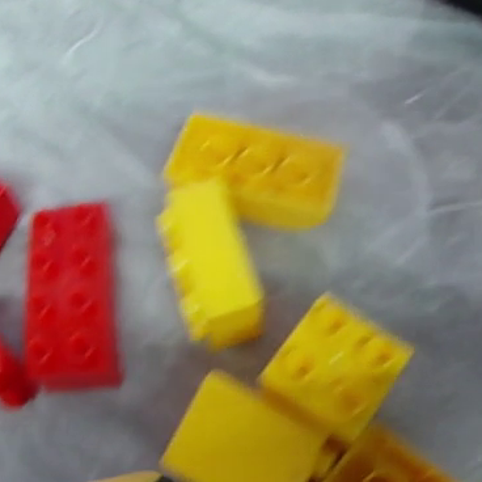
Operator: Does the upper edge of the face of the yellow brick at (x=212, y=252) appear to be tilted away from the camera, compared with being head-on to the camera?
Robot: Yes.
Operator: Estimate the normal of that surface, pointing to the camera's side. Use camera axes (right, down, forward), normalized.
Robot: [-0.04, -0.48, -0.88]
